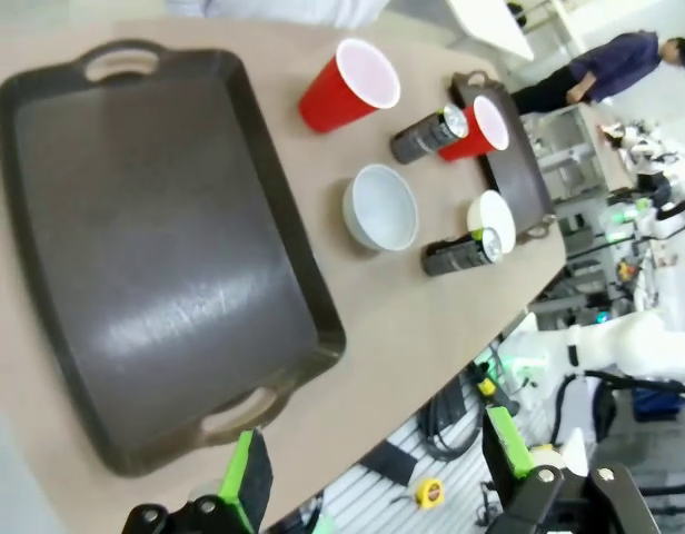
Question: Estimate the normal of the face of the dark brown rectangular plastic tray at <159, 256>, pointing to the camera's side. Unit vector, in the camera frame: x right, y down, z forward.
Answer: [0.62, -0.20, -0.76]

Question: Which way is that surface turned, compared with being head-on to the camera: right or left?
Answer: right

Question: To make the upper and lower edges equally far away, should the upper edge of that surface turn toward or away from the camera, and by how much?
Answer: turn it 13° toward the camera

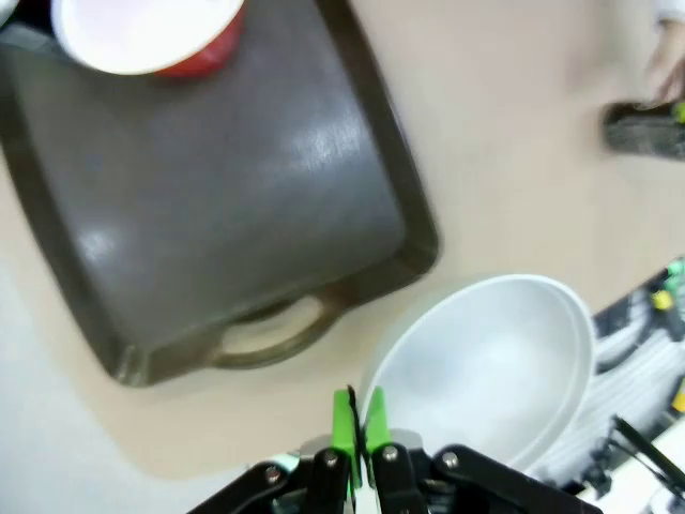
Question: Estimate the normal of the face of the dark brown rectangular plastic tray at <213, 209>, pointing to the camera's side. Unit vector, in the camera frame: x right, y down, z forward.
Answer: [0.14, 0.26, -0.96]

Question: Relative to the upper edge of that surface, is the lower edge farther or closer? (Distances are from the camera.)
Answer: farther

